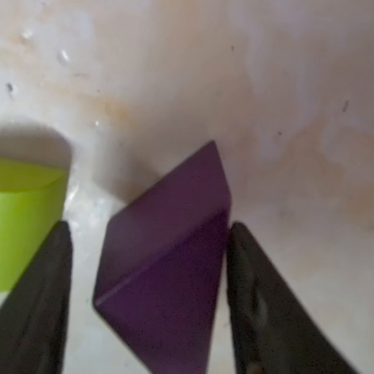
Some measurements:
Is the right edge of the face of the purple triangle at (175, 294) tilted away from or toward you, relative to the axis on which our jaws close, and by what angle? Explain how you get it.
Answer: Normal (right, down, forward): x=0.22, y=0.43, z=-0.87
Line between the fingertips: x=0.99, y=-0.01, z=0.12
Result: 6° away from me
